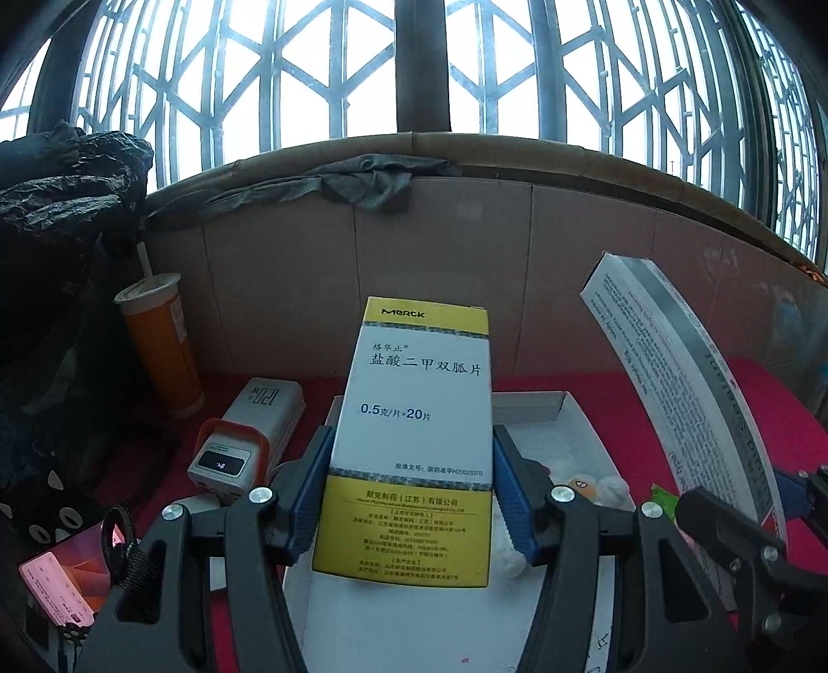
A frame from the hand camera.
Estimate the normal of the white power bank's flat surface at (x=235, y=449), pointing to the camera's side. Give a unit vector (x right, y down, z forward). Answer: [0.02, -0.88, -0.48]
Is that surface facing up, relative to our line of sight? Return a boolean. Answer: true
